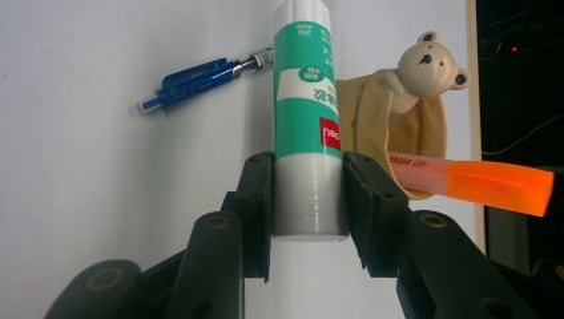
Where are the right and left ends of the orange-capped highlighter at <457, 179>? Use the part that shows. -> <550, 195> and <386, 166>
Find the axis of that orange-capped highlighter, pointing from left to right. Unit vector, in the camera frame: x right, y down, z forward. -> x=0.66, y=0.15, z=-0.74
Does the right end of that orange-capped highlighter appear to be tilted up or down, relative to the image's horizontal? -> Down.
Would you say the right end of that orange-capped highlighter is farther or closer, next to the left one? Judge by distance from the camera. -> Closer.
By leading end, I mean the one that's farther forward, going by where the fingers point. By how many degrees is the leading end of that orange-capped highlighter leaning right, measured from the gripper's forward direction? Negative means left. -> -41
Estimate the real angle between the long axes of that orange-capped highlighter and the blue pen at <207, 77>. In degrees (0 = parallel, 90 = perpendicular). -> 89°.
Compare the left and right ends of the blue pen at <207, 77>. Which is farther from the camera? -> The right end.
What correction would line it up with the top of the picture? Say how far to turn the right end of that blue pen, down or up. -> Turn it down by 20°.
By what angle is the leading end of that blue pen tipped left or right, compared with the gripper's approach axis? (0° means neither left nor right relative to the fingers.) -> Right by 48°.
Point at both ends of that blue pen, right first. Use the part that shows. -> <274, 53> and <136, 104>
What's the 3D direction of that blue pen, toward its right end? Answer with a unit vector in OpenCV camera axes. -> x=0.71, y=-0.46, z=0.53
